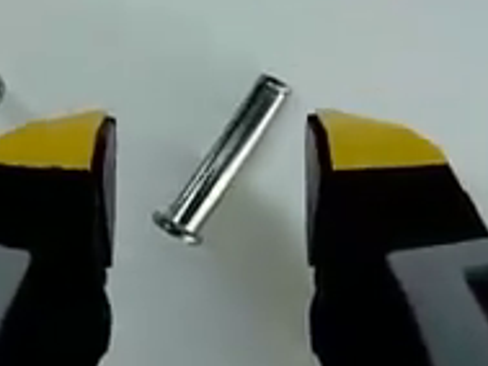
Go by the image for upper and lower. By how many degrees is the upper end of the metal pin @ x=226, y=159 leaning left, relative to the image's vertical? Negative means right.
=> -34
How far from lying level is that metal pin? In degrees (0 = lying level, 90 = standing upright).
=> 6°.
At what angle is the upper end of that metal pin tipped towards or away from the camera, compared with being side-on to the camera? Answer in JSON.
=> {"direction": "towards", "degrees": 6}
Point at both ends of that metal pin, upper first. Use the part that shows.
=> x=277, y=79 and x=172, y=236
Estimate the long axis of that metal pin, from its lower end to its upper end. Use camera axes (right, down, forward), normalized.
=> x=0.53, y=-0.84, z=-0.13
